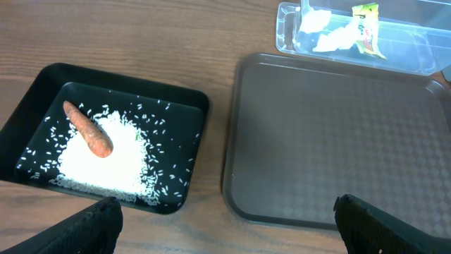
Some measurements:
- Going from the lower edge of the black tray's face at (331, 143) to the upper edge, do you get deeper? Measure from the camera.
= Yes
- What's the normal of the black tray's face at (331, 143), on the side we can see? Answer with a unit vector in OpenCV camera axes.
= [0.06, -0.40, -0.91]
